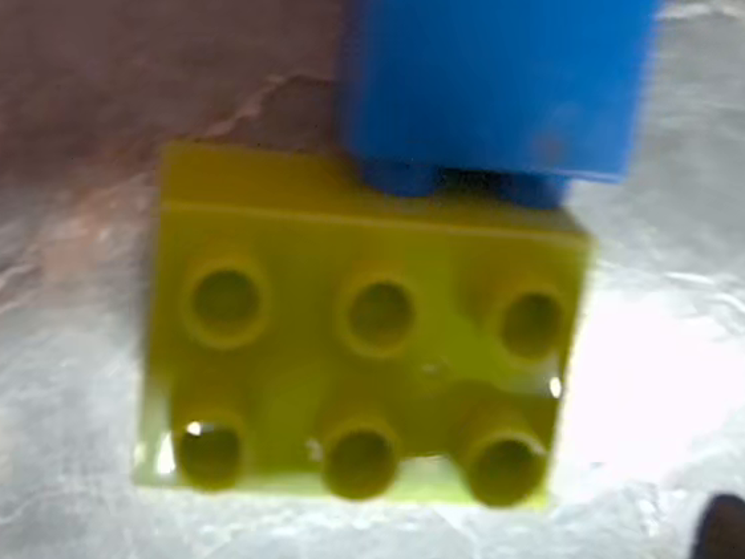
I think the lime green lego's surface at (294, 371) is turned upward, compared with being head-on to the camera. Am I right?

no

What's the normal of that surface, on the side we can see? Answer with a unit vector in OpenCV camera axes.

x=0.16, y=0.40, z=-0.90

